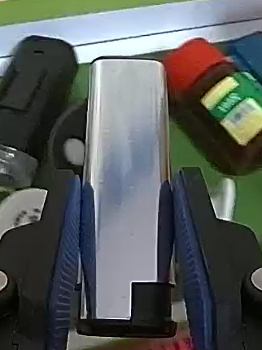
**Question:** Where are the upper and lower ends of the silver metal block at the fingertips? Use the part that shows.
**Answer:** [126, 57] and [130, 338]

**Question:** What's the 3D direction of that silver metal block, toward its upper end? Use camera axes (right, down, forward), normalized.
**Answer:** x=-0.02, y=-0.92, z=0.40

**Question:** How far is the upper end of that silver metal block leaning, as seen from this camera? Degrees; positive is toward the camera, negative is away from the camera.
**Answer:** -23

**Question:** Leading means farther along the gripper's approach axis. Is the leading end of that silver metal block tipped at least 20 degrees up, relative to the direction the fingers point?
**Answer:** Yes

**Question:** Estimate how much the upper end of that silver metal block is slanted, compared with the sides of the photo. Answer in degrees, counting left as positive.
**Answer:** 1

